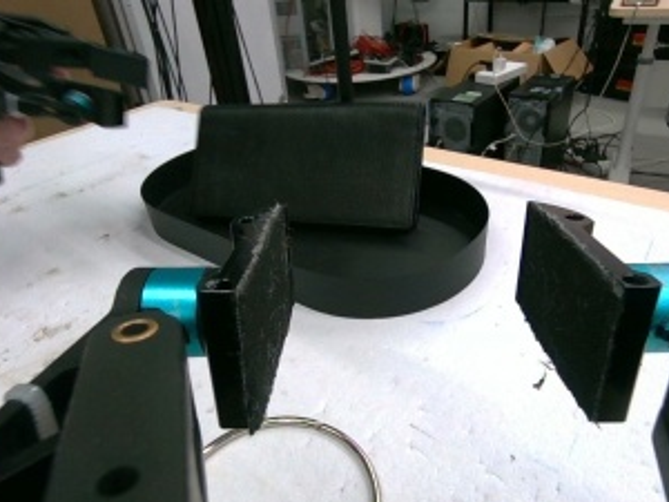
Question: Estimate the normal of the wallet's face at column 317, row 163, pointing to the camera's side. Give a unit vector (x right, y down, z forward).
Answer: [-0.37, -0.10, -0.92]

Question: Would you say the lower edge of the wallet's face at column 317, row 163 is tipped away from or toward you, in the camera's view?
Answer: toward

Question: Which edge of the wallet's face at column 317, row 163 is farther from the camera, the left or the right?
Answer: left

